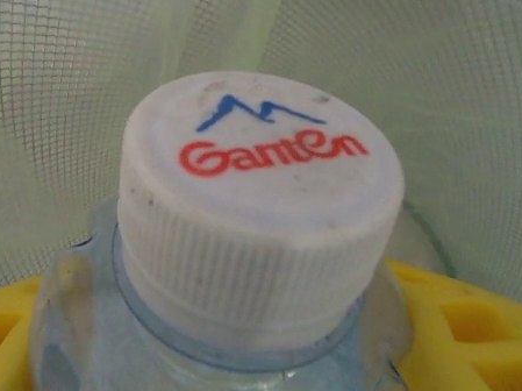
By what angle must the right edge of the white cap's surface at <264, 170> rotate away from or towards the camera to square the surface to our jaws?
turn it 9° towards the camera
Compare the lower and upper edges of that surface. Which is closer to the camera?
lower
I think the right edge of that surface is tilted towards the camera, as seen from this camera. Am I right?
no
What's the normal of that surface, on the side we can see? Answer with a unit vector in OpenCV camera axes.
[0.19, -0.66, -0.73]
